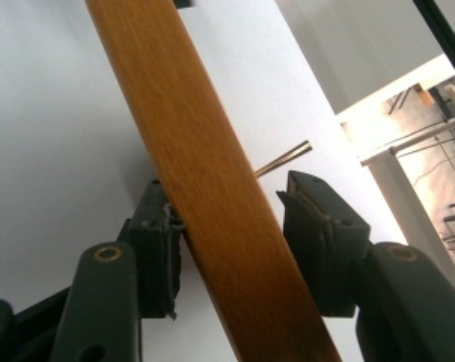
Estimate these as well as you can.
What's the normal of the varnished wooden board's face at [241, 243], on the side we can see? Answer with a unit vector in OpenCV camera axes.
(0.10, -0.22, -0.97)
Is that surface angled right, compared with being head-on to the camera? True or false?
True
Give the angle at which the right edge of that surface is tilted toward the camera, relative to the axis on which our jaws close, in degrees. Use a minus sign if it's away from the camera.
-2
